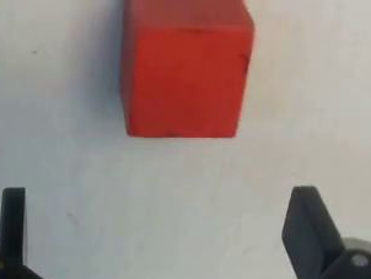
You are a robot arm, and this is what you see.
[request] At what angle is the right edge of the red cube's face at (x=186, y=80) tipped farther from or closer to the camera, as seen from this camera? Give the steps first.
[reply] Normal (right, down, forward): [0.11, 0.49, -0.86]
Result: 7 degrees farther.
